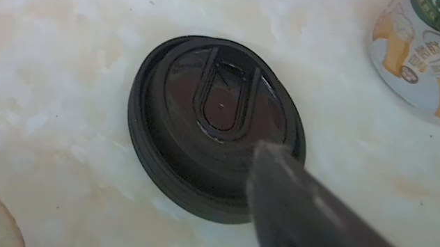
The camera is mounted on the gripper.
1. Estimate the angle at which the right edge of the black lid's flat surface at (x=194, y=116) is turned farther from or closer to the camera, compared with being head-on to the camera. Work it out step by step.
Normal (right, down, forward): x=0.27, y=-0.38, z=-0.89
Result: farther from the camera by 15°
